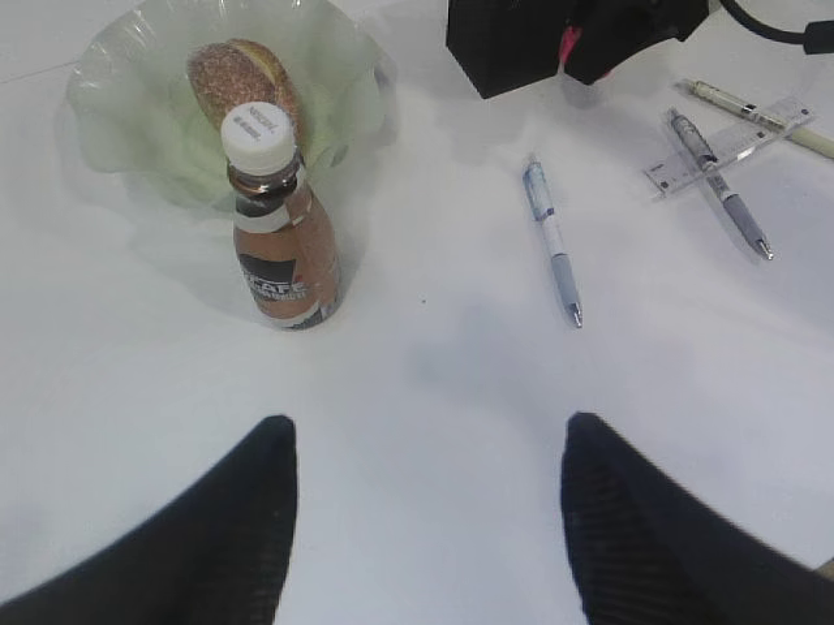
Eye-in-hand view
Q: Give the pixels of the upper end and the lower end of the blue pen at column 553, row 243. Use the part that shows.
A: column 528, row 158 and column 579, row 327
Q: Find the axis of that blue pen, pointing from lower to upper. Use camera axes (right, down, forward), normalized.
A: x=-0.15, y=-0.88, z=0.45
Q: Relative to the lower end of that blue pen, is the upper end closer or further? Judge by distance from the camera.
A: further
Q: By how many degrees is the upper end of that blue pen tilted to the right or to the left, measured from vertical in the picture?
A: left by 17°
